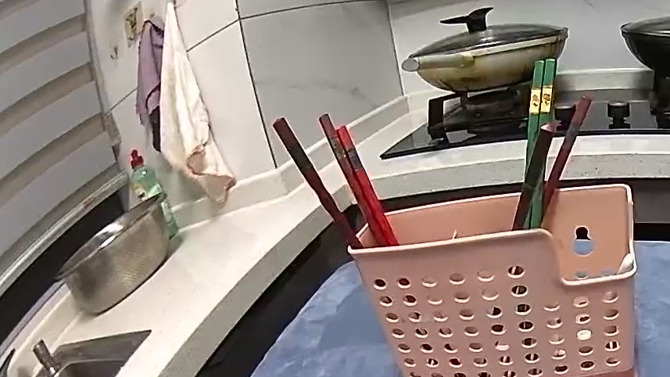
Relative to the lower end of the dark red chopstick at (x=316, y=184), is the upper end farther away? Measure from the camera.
no

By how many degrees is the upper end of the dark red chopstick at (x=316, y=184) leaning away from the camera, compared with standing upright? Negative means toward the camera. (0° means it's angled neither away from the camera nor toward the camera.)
4

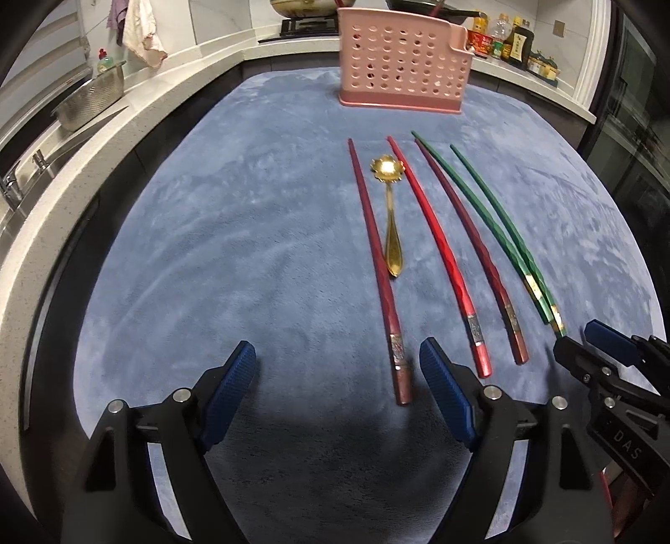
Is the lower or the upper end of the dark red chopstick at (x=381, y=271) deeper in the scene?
upper

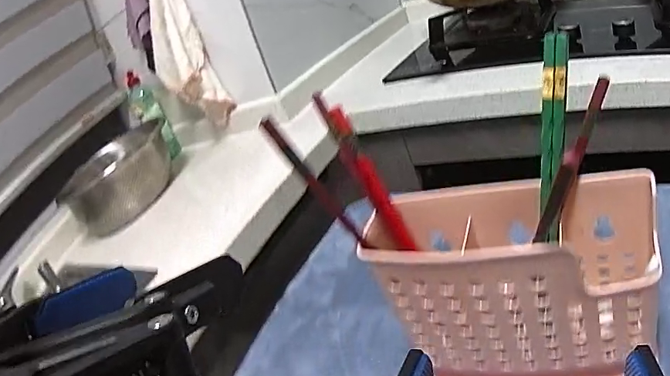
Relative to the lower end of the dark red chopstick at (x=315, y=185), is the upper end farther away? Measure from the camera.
no

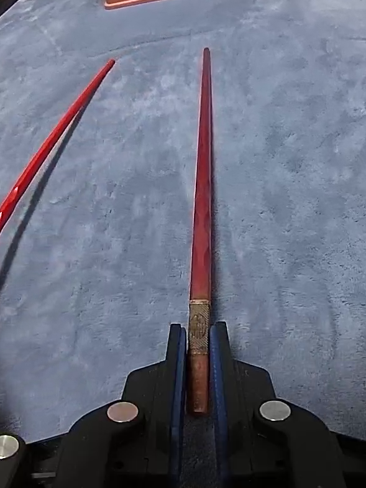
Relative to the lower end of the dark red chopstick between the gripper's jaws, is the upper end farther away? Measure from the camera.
yes

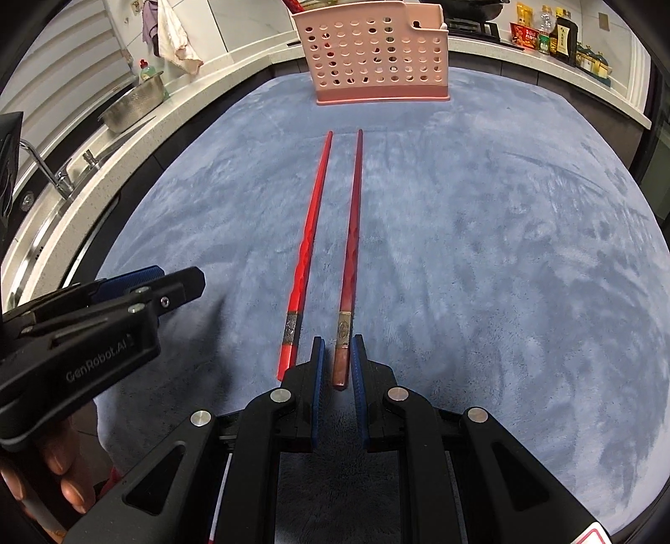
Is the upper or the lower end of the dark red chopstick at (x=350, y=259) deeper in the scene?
upper

